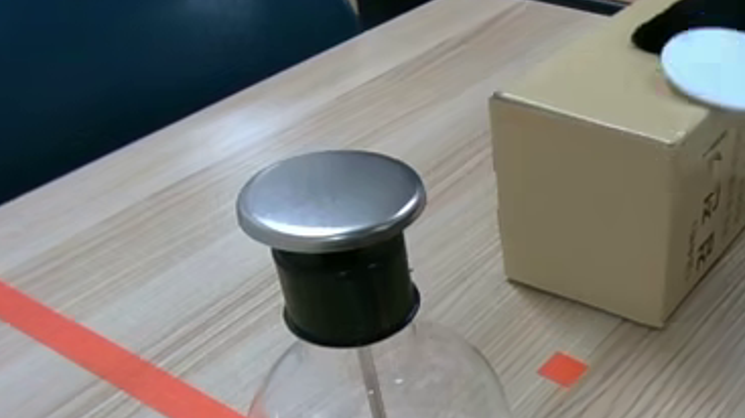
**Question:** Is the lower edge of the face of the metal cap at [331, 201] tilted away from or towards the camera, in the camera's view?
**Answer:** towards

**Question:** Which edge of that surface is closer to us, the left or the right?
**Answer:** right

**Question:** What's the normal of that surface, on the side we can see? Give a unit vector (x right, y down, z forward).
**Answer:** (-0.11, -0.85, -0.52)

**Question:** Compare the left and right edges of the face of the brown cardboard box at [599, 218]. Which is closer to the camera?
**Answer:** right

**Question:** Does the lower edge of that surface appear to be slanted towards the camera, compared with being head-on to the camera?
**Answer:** no

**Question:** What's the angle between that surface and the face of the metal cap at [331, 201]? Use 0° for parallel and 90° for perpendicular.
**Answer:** 90 degrees

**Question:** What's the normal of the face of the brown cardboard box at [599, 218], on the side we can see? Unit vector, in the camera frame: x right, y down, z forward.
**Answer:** (-0.64, 0.46, -0.61)

